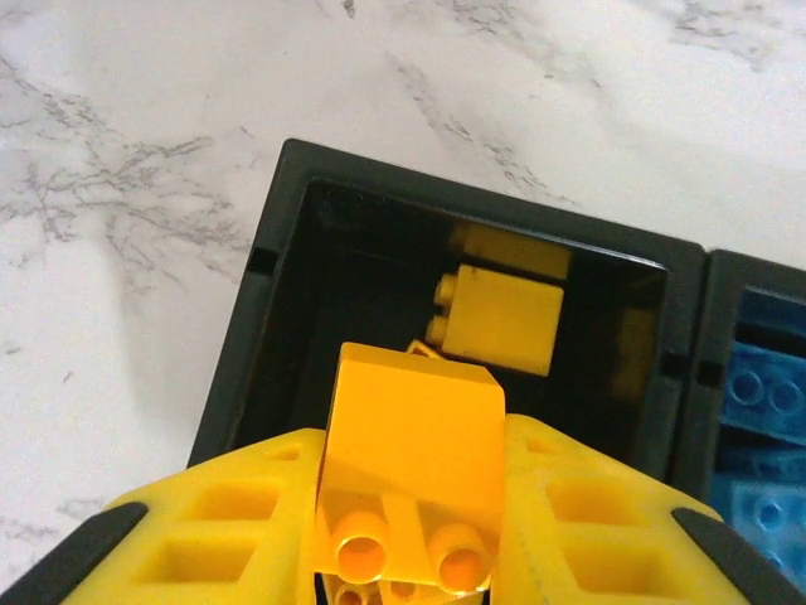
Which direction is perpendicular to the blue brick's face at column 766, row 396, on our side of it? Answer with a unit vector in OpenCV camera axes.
(0.01, -0.08, -1.00)

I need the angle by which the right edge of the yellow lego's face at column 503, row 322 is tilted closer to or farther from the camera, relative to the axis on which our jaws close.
Farther by 1°.

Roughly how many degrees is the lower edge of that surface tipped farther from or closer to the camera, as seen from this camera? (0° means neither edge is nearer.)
Closer by 4°.

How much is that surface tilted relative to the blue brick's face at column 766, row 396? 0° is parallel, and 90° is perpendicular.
2°.

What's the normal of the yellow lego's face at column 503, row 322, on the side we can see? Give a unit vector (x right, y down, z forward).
(0.00, -0.12, -0.99)

